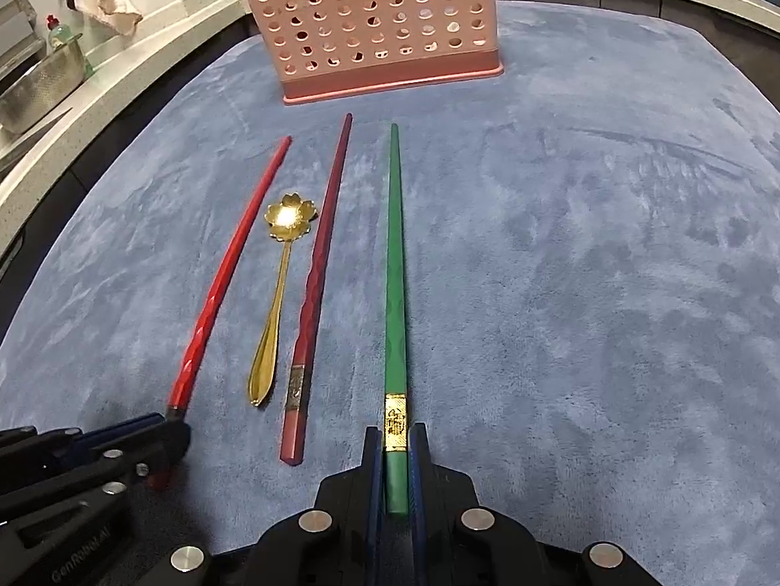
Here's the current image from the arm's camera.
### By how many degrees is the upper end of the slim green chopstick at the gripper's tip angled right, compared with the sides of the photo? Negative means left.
0

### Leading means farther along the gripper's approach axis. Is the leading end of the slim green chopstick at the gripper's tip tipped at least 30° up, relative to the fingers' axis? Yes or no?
yes

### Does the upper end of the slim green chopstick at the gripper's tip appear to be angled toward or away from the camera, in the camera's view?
away from the camera

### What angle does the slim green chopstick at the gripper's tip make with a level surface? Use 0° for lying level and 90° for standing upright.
6°

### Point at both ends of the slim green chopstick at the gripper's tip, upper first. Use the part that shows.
(395, 124) and (395, 516)

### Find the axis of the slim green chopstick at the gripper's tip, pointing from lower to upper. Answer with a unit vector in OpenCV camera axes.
(0.01, -0.73, 0.68)

